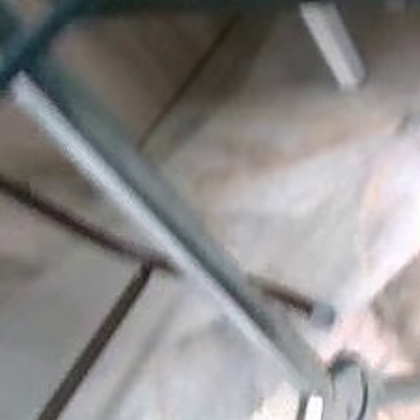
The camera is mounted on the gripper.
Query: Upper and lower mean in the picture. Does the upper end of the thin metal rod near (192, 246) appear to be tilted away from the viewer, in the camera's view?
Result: Nope.
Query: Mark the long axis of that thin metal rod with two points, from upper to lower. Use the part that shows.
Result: (30, 69) and (324, 392)
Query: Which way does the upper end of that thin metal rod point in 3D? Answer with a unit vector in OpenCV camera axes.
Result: (-0.52, -0.70, -0.49)
